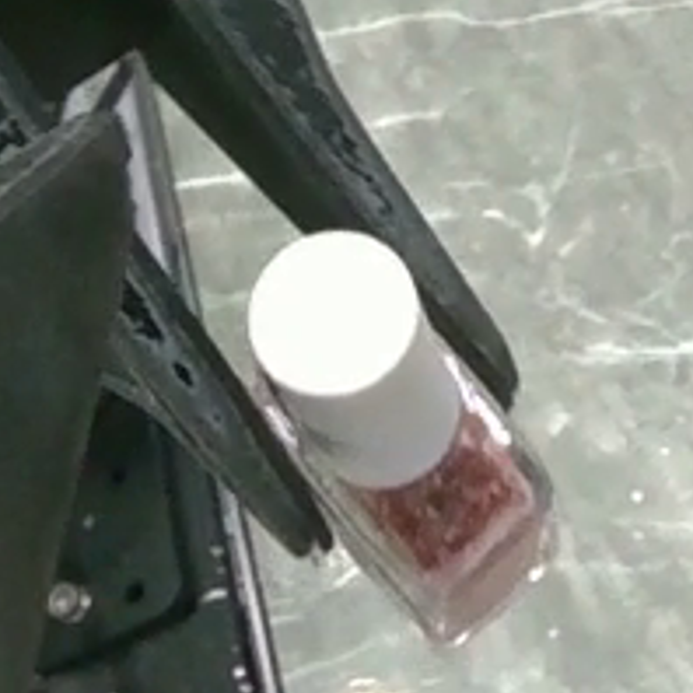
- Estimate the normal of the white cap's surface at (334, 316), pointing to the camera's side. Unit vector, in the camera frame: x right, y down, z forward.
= (-0.20, -0.30, -0.93)
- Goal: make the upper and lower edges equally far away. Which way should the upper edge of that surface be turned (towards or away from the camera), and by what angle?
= turn it towards the camera by 19°
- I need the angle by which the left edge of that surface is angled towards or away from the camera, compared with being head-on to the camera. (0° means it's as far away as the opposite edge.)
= away from the camera by 12°
